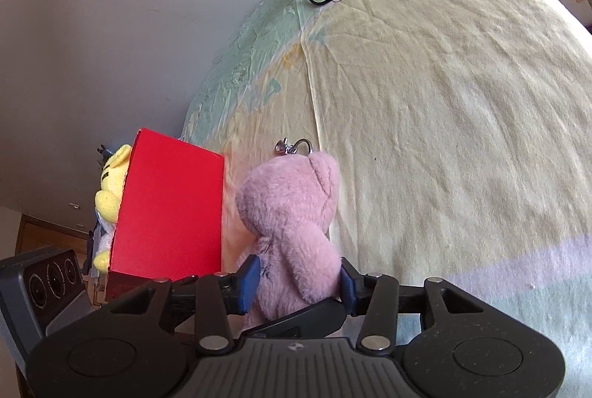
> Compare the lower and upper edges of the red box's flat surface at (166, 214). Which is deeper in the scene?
the upper edge
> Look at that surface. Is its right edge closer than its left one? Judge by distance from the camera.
no
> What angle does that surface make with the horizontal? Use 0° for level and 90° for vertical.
89°
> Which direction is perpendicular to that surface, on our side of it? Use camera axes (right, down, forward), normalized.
[0.63, -0.43, -0.65]
